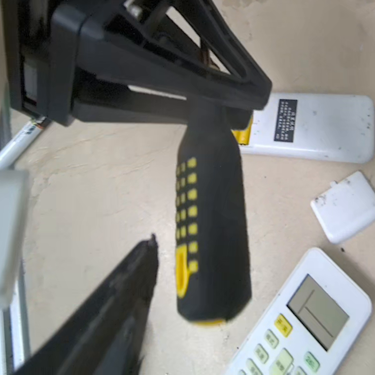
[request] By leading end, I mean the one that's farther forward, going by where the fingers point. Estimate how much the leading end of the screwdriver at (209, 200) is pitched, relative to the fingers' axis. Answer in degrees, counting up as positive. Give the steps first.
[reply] Ends: upper (206, 97); lower (213, 323)
Axis, lower to upper (right, down, forward): x=-0.04, y=-0.97, z=0.23
Fingers: x=0.18, y=-0.69, z=0.70
Result: 34
